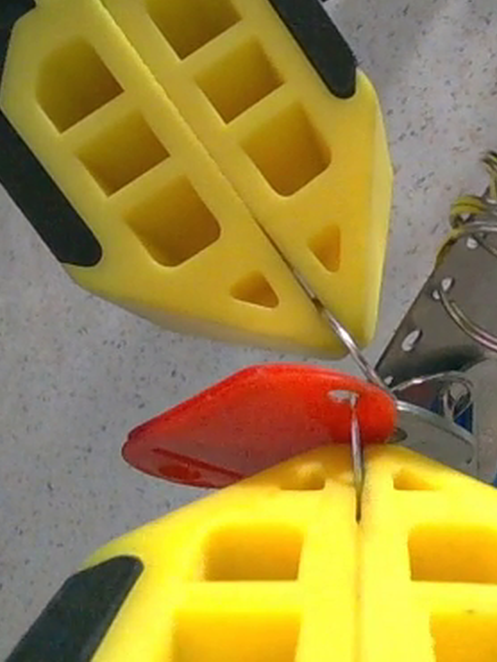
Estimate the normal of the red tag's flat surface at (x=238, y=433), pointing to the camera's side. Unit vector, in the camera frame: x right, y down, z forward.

x=-0.16, y=0.82, z=-0.55

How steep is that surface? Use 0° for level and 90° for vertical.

69 degrees

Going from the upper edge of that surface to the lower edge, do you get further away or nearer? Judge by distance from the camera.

Further away

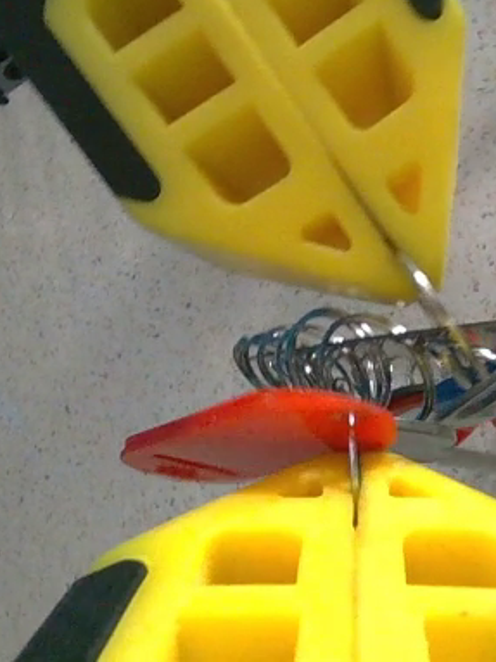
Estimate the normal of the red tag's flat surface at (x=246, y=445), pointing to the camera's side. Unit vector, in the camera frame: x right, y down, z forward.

x=-0.09, y=0.88, z=-0.47

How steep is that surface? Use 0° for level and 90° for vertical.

72 degrees

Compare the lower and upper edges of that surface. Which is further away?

The lower edge

